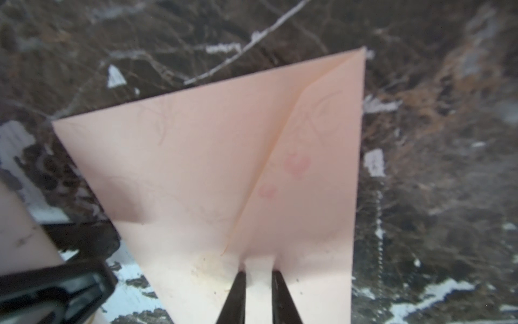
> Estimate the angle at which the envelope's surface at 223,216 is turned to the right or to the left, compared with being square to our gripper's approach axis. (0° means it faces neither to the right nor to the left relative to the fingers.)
6 degrees left
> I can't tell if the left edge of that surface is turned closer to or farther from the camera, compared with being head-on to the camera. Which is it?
Farther
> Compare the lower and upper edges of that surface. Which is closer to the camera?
Upper
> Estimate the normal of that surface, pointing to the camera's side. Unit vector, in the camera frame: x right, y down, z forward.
[-0.09, 0.43, -0.90]
